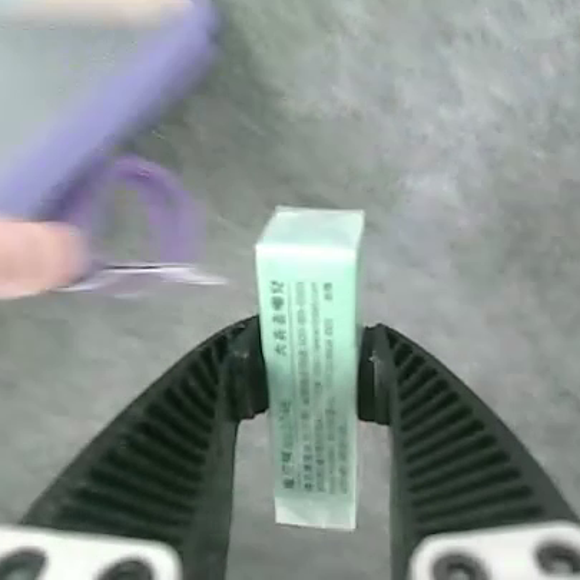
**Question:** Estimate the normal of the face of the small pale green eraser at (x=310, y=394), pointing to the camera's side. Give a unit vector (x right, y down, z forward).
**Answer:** x=-0.23, y=0.52, z=-0.82

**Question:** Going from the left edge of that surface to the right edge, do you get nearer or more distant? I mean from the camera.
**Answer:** Nearer.

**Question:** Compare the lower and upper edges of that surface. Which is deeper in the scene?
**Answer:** Lower.

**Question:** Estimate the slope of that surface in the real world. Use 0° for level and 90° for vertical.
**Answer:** 28°.

